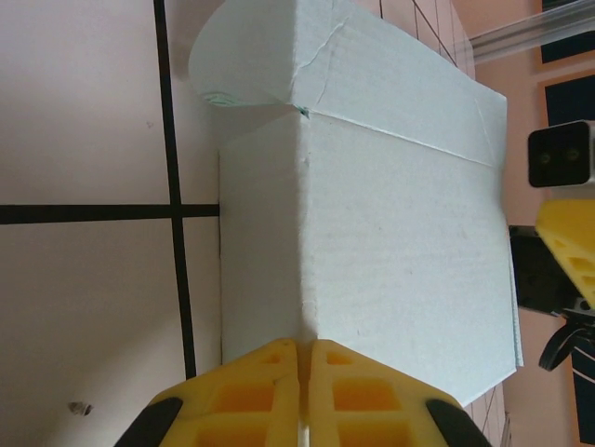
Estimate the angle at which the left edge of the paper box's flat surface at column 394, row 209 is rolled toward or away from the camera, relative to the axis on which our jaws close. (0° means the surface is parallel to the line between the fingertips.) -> 42° toward the camera
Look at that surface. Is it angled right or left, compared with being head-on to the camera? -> right
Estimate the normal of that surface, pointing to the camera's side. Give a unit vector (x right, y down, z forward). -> x=0.67, y=-0.05, z=-0.74
